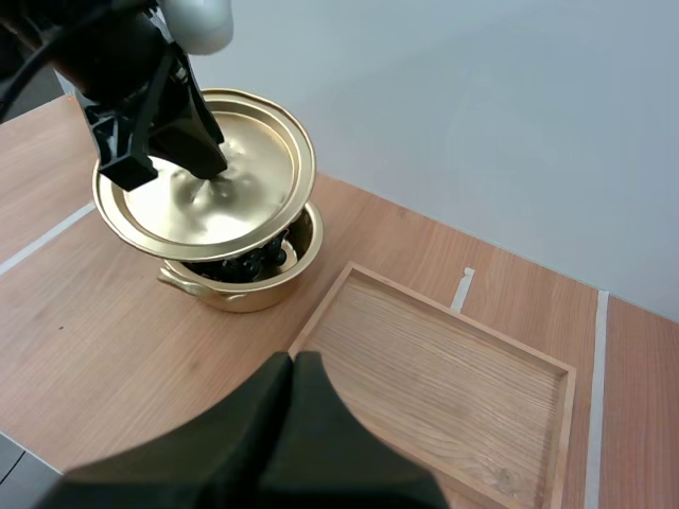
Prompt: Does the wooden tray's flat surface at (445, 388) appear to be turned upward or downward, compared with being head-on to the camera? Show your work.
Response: Normal (right, down, forward): (0.11, -0.64, -0.76)
Result: up

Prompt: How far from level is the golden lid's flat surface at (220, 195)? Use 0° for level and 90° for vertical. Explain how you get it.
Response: Normal (right, down, forward): (0.13, -0.47, -0.87)
Up: (0.12, -0.64, -0.76)
Result: 12 degrees

